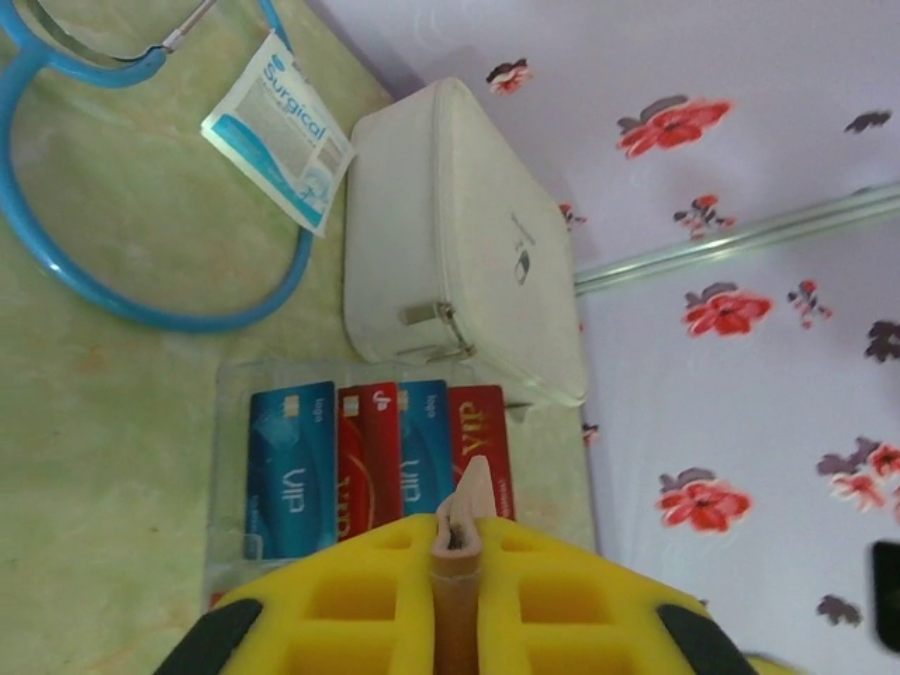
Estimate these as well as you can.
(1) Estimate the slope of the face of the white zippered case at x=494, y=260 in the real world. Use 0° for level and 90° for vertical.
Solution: 0°
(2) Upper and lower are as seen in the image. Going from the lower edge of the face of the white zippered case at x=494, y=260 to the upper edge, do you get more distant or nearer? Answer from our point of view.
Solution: more distant
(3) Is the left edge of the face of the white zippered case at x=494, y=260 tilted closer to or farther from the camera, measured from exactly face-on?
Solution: closer
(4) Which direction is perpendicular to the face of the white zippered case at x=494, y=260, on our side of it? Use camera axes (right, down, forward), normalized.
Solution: [0.85, -0.21, -0.48]
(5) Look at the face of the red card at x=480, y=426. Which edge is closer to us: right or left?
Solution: left
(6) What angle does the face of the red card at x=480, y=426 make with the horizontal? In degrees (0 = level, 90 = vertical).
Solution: 52°
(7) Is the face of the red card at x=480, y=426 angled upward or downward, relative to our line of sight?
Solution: up
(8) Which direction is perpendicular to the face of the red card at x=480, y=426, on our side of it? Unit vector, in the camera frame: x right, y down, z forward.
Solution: [0.12, -0.32, -0.94]
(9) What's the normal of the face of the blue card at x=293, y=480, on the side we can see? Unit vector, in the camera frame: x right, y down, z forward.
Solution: [-0.35, -0.28, -0.89]
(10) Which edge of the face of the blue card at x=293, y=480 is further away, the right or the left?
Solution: left
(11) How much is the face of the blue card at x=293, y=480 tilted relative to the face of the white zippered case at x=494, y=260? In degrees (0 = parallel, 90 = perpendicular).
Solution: 79°
